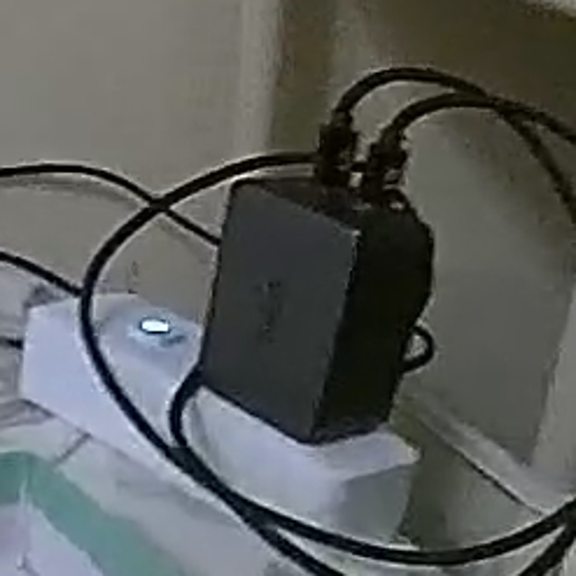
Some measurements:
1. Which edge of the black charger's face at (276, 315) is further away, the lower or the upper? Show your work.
Normal (right, down, forward): (-0.57, 0.13, -0.81)
Result: Lower.
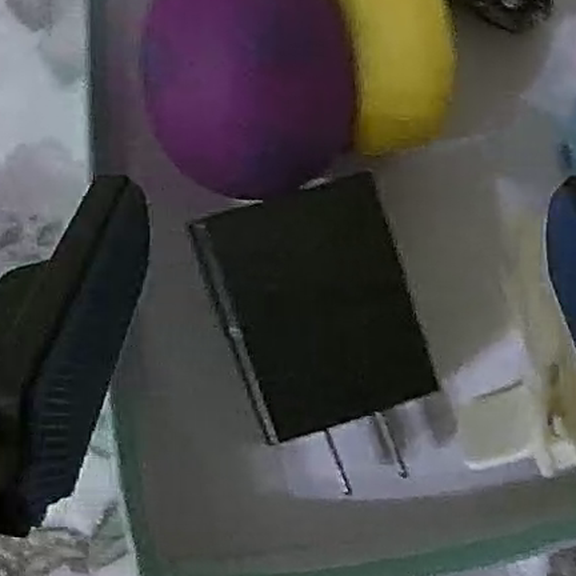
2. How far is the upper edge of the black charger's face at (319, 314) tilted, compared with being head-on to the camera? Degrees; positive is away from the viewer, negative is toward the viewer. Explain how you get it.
Normal (right, down, forward): (0.05, -0.12, -0.99)
Result: 5
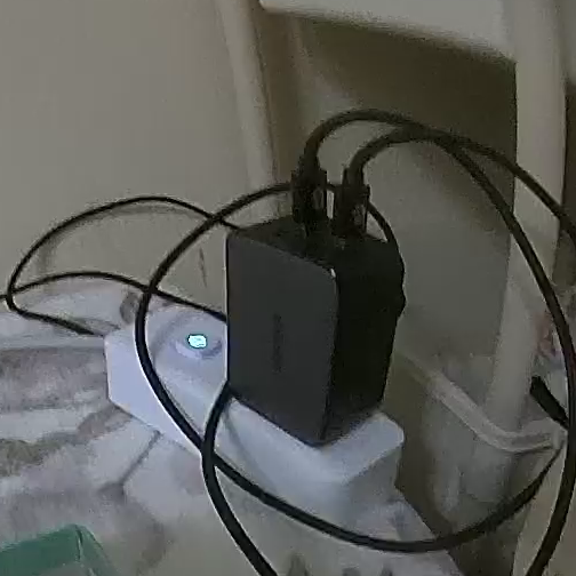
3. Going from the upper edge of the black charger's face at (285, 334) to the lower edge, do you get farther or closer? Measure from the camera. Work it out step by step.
Normal (right, down, forward): (-0.57, 0.32, -0.75)
Result: Farther.
